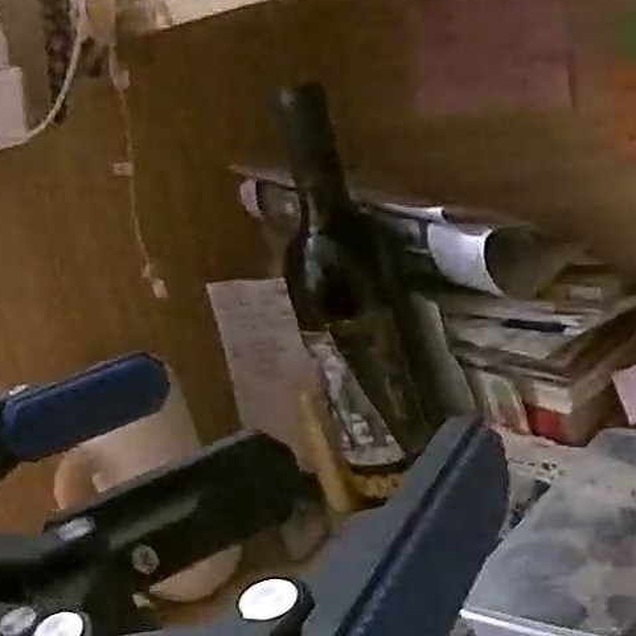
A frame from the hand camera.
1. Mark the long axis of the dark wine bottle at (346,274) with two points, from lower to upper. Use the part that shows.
(419,456) and (288,87)
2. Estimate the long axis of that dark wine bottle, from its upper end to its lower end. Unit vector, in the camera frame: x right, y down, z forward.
(0.36, 0.93, 0.06)
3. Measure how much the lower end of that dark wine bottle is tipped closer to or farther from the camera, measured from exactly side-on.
2 deg farther
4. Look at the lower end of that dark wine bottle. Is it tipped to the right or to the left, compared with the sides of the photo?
right
